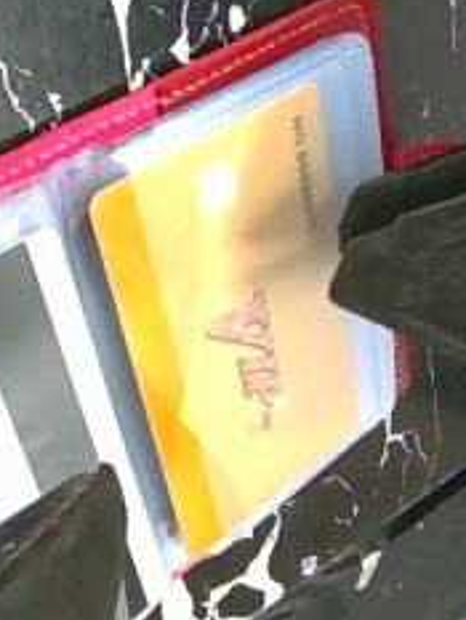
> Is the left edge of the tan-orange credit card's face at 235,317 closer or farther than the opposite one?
Closer
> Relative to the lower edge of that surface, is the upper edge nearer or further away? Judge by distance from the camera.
Nearer
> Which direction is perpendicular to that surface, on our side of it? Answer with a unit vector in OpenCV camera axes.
[0.69, 0.30, -0.66]
